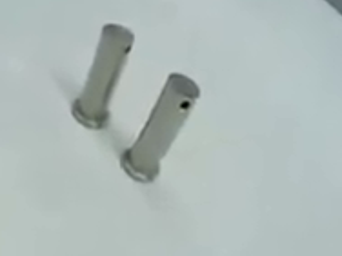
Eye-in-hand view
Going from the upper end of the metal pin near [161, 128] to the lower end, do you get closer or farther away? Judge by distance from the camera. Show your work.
Ends: lower [132, 177]; upper [186, 77]
Axis, upper to lower (right, down, forward): x=-0.42, y=0.69, z=0.59
Result: farther away

